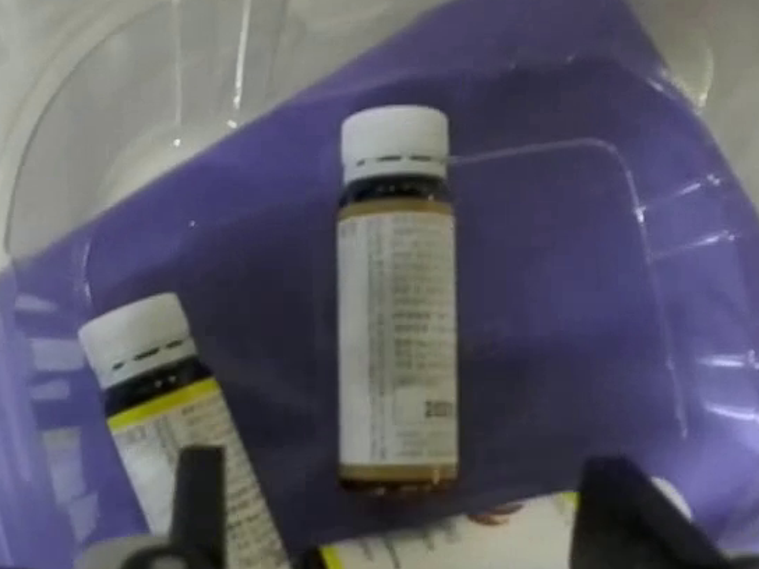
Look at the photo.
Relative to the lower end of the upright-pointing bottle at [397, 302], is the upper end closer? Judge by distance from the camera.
no
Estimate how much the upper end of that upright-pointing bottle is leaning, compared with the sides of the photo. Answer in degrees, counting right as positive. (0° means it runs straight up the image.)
-1
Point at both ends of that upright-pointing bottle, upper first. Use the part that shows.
[393, 106] and [402, 491]
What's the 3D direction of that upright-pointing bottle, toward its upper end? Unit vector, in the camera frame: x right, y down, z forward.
[-0.03, -0.98, 0.21]
